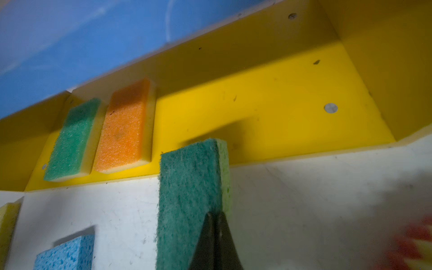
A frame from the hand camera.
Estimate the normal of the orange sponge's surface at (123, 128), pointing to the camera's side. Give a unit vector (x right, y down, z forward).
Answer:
[-0.33, -0.37, -0.87]
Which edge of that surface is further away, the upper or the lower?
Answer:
The upper edge
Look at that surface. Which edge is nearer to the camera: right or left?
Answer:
The right edge
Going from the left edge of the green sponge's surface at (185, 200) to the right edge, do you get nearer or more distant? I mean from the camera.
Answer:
Nearer
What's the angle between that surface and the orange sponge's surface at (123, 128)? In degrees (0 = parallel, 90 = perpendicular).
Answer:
14 degrees
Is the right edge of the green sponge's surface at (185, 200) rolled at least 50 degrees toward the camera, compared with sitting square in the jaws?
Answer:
No
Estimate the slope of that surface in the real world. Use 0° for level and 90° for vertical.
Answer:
14 degrees
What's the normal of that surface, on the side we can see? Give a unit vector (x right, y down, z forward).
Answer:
[-0.55, -0.25, -0.80]
